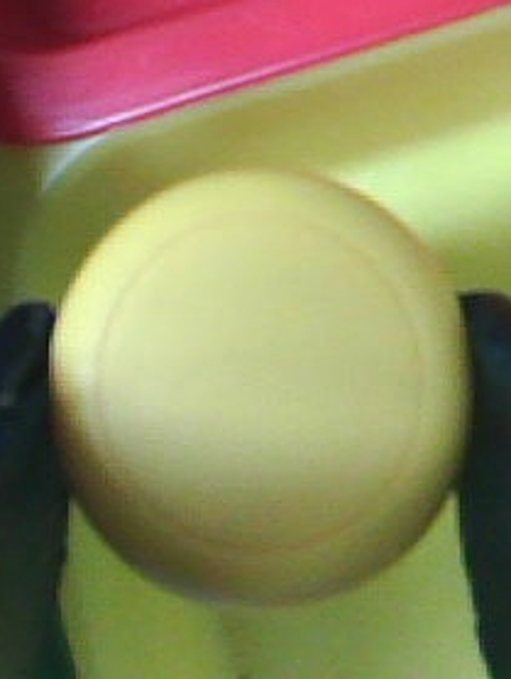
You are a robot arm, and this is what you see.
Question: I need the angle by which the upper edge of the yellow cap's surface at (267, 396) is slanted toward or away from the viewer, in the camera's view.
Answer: 2° away

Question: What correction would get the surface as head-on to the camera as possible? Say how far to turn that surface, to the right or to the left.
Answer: Turn it 1° right

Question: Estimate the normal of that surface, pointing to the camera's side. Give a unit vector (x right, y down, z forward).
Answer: (-0.02, -0.08, -1.00)

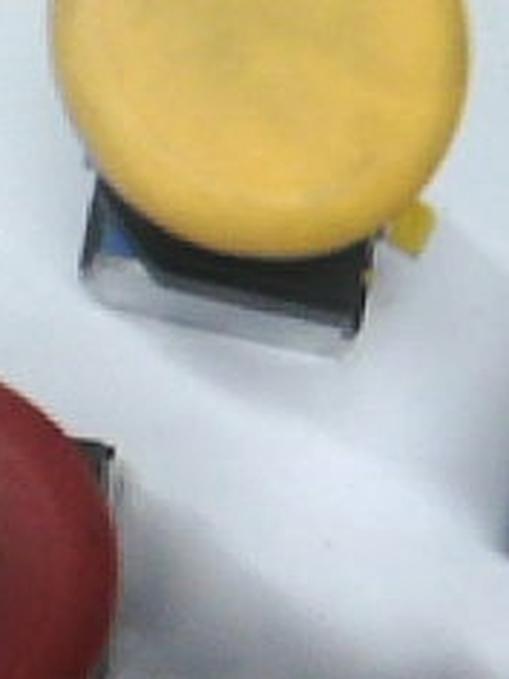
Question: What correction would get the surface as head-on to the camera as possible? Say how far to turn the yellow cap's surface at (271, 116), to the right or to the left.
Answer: Turn it 4° left

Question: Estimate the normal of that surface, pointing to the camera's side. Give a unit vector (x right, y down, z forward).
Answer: (0.05, -0.10, -0.99)

